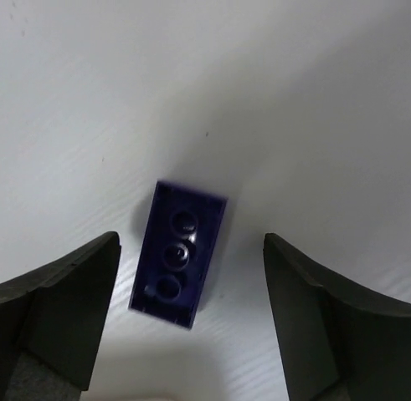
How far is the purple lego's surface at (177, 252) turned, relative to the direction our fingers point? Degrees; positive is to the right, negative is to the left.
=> -10
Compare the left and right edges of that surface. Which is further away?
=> left
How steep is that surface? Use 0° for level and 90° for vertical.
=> 3°
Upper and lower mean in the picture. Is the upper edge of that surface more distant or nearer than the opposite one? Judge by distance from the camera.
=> nearer
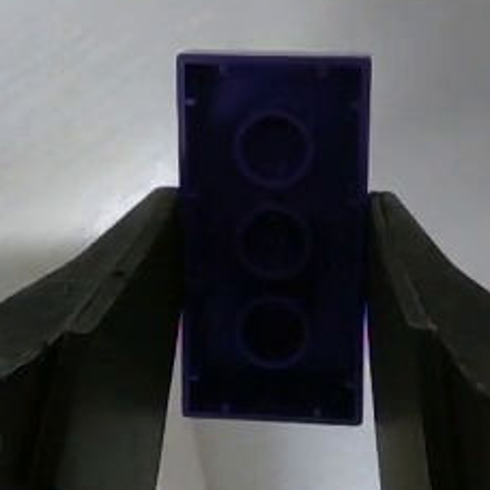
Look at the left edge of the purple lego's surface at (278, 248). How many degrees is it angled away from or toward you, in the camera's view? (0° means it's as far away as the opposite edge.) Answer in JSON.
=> {"direction": "away", "degrees": 6}
